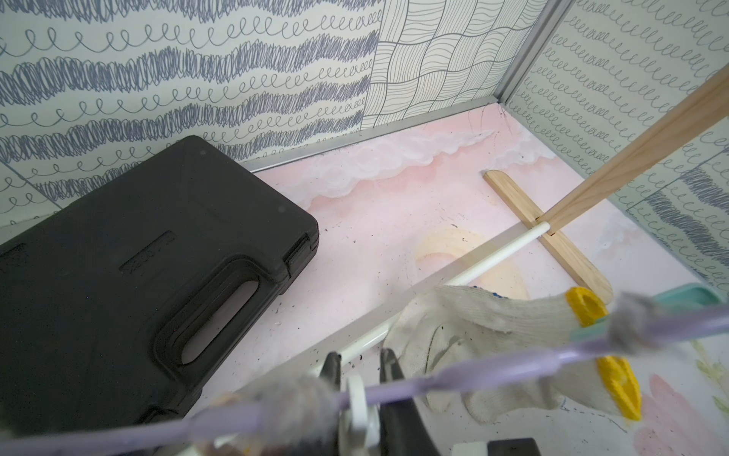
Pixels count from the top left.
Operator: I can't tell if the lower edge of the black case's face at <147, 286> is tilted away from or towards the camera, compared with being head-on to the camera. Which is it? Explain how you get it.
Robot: Normal (right, down, forward): (0.19, -0.52, -0.83)
Result: Towards
